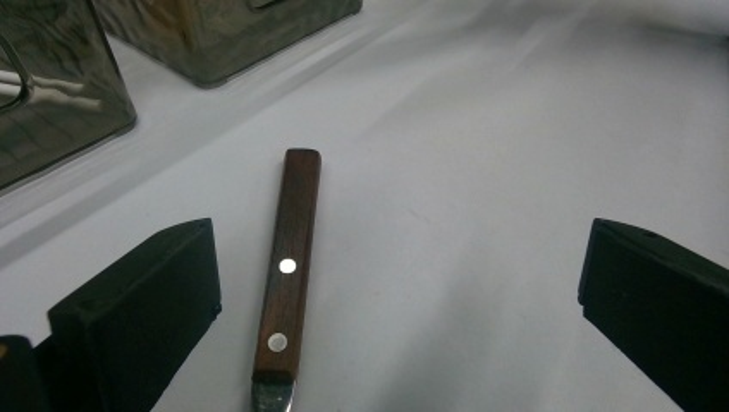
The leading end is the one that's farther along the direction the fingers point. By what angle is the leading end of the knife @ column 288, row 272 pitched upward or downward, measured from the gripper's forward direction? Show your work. Ends: upper column 305, row 149; lower column 270, row 411
Axis, lower to upper (right, down, forward): x=-0.01, y=-0.79, z=0.62
Fingers: x=0.00, y=-0.30, z=0.95
Result: Up by 34 deg
